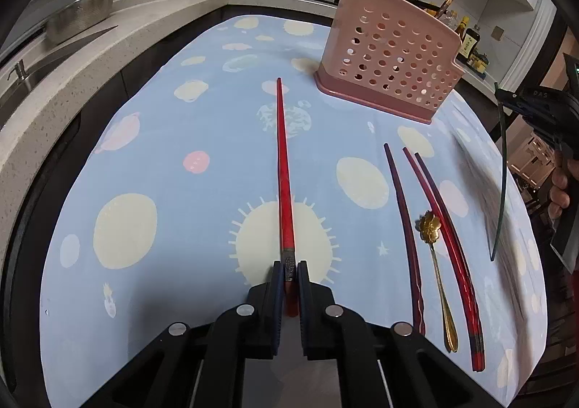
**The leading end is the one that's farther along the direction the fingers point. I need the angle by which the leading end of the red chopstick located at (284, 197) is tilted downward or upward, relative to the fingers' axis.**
46 degrees upward.

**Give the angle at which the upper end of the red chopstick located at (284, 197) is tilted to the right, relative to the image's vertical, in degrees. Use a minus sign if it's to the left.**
-3

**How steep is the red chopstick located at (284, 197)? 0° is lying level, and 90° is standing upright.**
0 degrees.

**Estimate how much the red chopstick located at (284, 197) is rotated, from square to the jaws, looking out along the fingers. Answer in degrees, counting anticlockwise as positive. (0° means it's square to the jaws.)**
4

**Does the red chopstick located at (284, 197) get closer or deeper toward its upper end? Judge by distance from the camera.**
Deeper.

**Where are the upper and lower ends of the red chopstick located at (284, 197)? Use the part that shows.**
(278, 77) and (291, 316)

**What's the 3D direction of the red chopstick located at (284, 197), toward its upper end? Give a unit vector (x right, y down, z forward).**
[-0.06, -0.86, 0.50]

